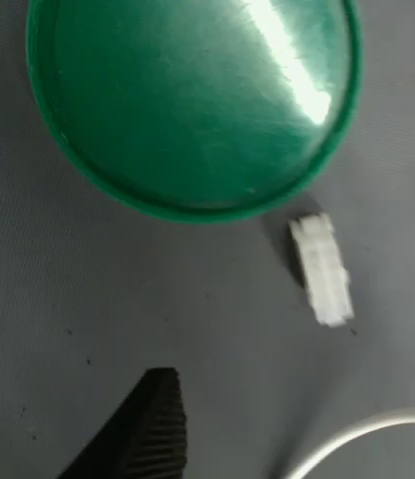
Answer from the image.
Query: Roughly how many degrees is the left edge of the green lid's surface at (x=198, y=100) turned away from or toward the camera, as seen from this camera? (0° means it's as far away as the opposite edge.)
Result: 3 degrees away
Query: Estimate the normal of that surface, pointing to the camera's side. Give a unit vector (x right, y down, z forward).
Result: (-0.04, 0.29, -0.95)
